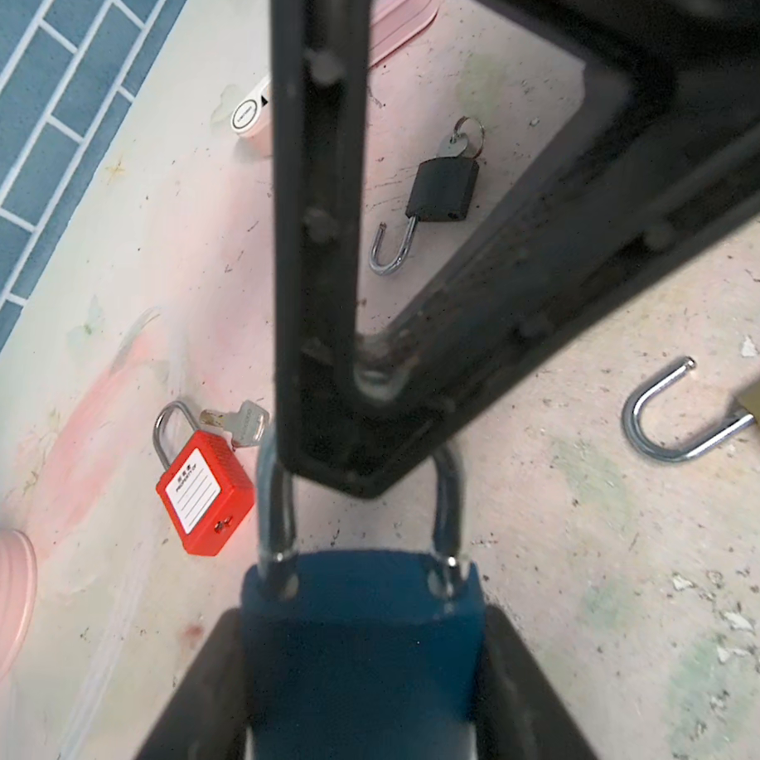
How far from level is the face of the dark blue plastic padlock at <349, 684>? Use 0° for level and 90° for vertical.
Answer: 47°
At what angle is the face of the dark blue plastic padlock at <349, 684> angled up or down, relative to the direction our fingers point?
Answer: 14° up
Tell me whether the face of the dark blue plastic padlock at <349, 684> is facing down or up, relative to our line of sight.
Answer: down
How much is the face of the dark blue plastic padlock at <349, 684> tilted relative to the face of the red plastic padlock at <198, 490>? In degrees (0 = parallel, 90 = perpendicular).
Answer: 48°
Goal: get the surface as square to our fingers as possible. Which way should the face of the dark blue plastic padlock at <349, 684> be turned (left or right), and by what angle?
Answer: turn it 3° right
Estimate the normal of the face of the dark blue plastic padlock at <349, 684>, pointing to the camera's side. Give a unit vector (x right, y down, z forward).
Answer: x=0.00, y=0.34, z=-0.94
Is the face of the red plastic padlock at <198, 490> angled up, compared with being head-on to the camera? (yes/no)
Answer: yes
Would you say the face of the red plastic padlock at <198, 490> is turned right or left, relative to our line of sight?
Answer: left
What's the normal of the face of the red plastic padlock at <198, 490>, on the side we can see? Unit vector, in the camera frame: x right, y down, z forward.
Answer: x=-0.50, y=-0.28, z=-0.82
